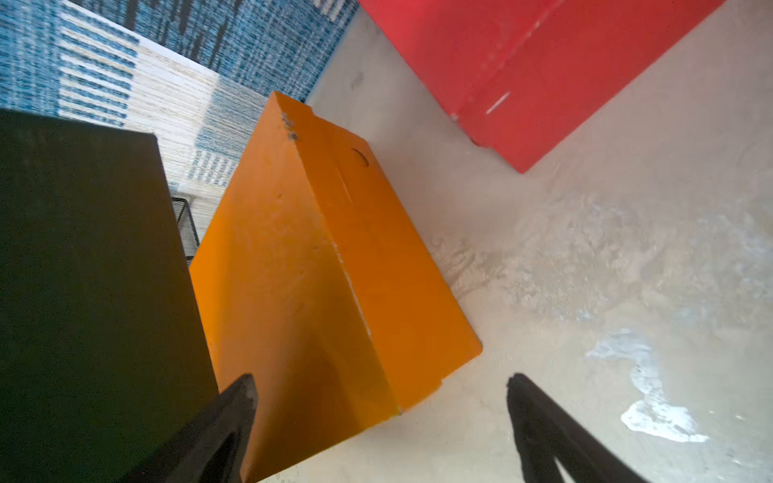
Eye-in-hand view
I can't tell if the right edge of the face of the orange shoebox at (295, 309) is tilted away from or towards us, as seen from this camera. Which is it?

towards us

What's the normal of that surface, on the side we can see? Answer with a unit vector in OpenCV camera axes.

(-0.63, -0.05, -0.77)

